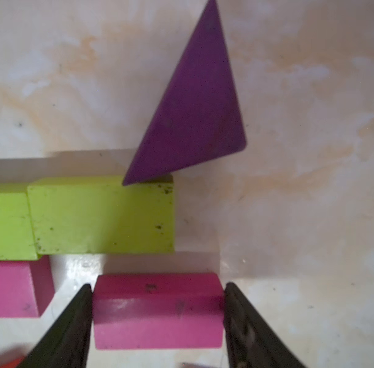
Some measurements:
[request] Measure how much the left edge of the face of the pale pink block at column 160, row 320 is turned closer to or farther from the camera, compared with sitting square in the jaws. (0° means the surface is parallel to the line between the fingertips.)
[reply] 0°
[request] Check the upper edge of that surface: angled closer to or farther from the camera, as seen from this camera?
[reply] Closer to the camera
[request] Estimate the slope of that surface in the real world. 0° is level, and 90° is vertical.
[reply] 3°
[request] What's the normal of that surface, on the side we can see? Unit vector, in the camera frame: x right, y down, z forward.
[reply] x=0.16, y=0.21, z=-0.96
